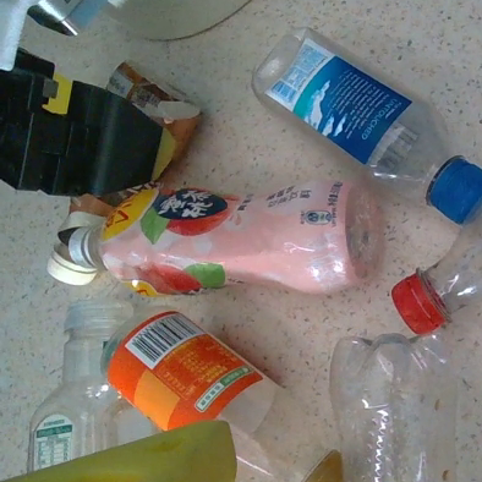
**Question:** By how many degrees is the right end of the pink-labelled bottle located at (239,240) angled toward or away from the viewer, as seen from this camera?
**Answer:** Toward by 37 degrees.

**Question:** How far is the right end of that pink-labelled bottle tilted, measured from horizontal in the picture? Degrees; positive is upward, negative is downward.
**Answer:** 3

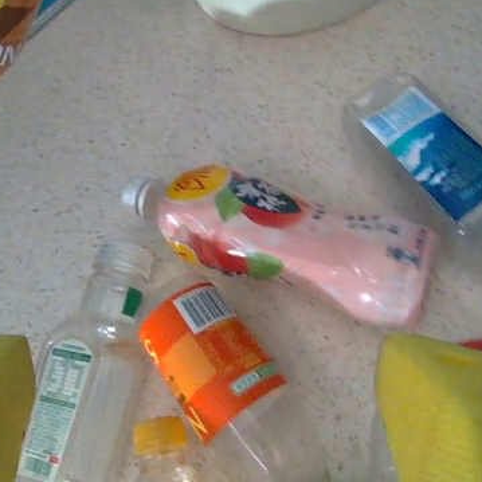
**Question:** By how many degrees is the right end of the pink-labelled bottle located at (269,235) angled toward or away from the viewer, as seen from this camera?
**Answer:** Toward by 18 degrees.

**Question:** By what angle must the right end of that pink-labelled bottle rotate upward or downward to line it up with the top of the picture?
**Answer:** Turn it up by 18 degrees.

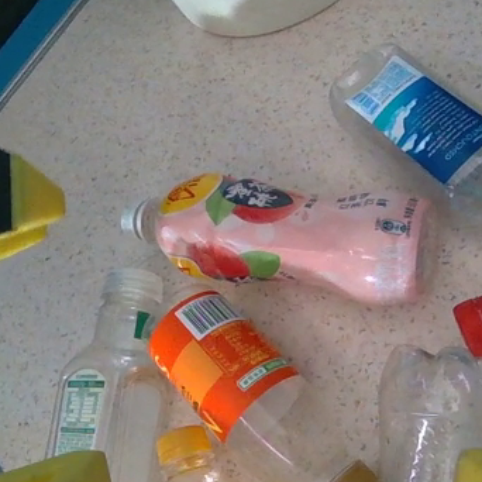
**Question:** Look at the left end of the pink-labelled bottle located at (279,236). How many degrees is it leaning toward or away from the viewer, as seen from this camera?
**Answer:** Away by 27 degrees.

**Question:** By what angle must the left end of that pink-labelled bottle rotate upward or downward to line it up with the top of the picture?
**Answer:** Turn it down by 7 degrees.

